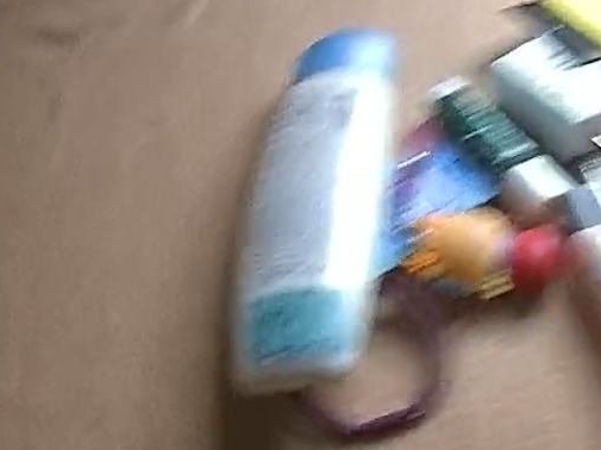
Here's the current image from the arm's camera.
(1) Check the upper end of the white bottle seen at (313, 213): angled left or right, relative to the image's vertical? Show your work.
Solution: Ends: upper (353, 26); lower (295, 402)
Result: right
